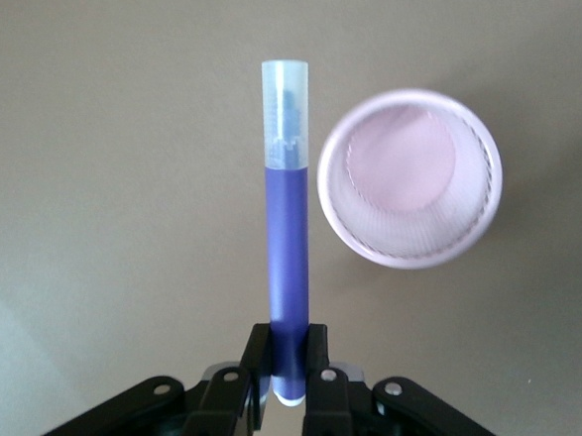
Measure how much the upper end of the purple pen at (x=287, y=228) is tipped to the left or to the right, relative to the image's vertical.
To the left by 1°
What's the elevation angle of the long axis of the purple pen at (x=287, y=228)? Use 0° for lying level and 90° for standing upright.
3°
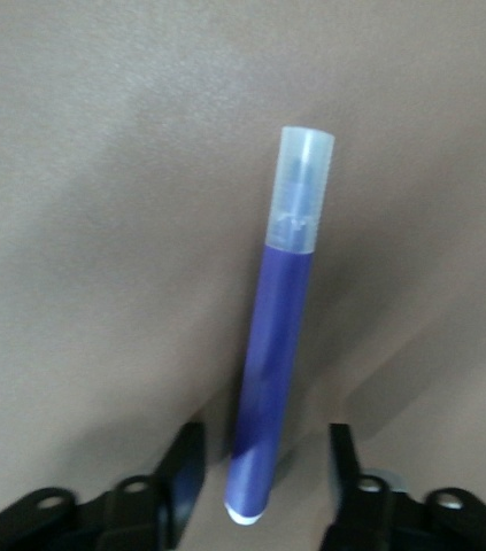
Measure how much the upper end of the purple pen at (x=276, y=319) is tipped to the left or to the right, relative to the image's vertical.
To the right by 10°
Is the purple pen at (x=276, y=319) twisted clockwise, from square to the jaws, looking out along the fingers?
Yes
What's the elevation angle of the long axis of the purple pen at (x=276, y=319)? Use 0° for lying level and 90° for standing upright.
2°
